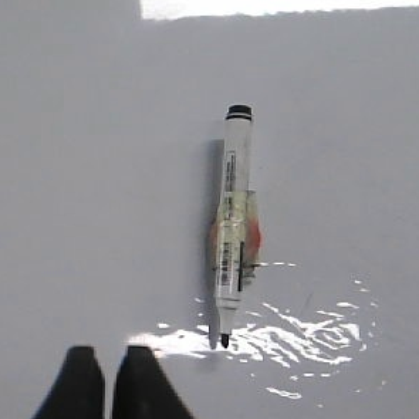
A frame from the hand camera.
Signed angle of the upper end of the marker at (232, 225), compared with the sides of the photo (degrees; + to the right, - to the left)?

4

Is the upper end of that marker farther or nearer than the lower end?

farther

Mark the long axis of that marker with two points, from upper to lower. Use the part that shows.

(240, 105) and (224, 347)

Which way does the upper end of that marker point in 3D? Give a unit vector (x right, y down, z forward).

(0.07, -0.98, 0.20)

